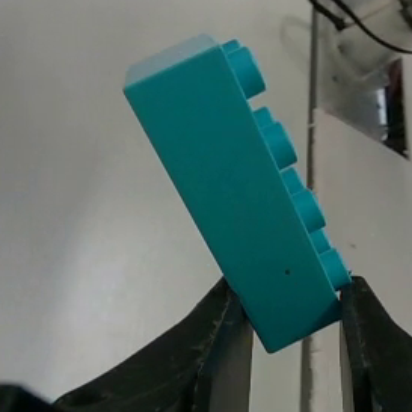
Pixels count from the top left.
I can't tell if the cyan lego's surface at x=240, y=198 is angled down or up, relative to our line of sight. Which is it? down
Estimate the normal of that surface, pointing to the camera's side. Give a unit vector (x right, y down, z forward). (-0.03, 0.36, -0.93)
